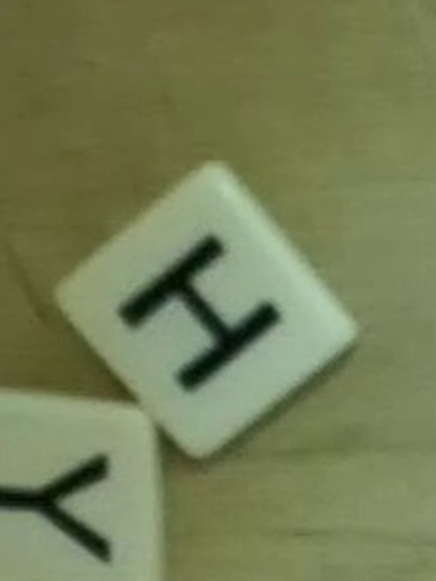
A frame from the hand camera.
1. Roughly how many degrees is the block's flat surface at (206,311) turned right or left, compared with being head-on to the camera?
17 deg left
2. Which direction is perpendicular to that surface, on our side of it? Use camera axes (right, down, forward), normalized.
(-0.28, 0.14, -0.95)
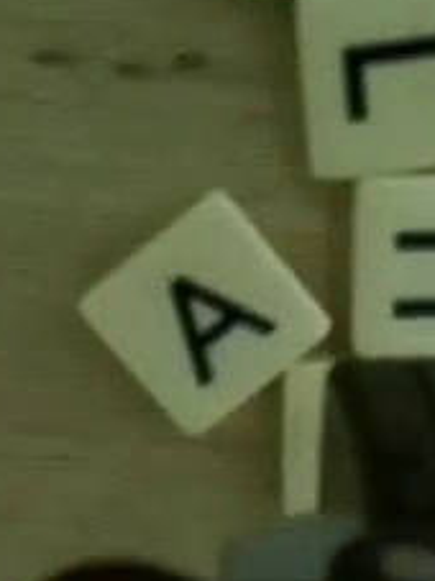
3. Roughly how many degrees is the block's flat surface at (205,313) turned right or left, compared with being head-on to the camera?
6 deg right
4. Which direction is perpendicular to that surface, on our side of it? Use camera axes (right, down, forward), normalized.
(0.10, 0.21, -0.97)
